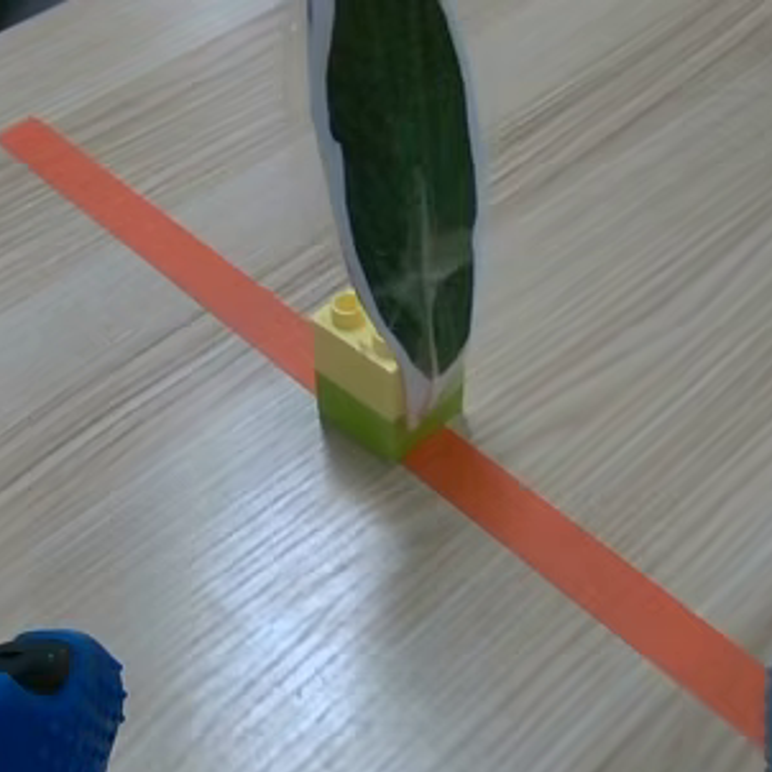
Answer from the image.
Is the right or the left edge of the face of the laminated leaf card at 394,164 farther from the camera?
The right edge.
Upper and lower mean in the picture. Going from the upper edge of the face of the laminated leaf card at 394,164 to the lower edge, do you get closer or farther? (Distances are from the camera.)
Farther.
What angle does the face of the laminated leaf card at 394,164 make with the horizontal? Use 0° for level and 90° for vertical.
83°.
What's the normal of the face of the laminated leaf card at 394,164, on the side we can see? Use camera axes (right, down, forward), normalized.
[0.68, 0.42, -0.60]
